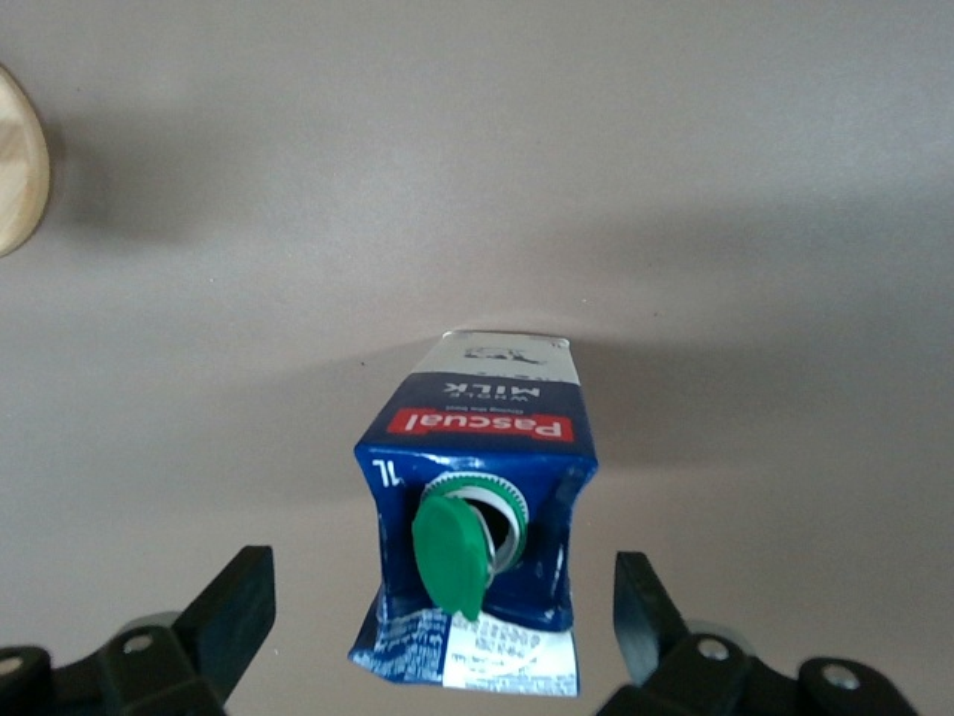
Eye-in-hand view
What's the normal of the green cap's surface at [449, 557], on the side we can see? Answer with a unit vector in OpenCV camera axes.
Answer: [-0.63, 0.08, -0.77]
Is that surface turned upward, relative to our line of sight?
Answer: No
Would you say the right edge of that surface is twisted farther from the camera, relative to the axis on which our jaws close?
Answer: No
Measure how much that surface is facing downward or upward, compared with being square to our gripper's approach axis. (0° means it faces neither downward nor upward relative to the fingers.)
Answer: Down by 1 deg
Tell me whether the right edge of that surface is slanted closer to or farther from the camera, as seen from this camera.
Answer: Closer
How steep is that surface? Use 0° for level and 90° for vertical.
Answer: 35 deg
